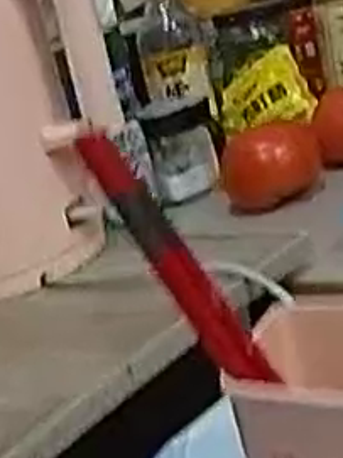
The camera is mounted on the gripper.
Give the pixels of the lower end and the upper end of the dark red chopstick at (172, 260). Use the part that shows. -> (263, 394) and (84, 127)
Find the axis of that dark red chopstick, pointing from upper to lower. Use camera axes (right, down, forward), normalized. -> [0.55, 0.81, 0.21]
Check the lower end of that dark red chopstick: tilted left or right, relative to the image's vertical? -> right
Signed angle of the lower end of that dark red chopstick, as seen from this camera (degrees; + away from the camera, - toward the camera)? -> 14
